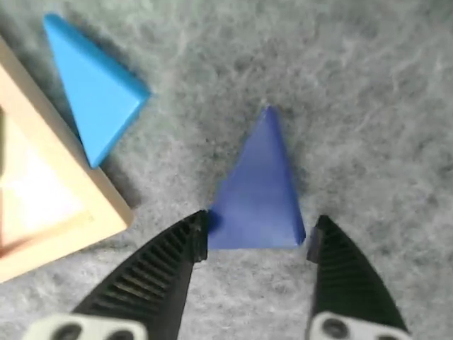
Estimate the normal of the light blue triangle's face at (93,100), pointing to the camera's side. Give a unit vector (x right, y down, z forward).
(-0.07, 0.48, -0.87)
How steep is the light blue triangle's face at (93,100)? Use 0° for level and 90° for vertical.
2 degrees
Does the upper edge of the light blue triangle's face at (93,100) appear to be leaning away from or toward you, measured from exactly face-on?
Toward
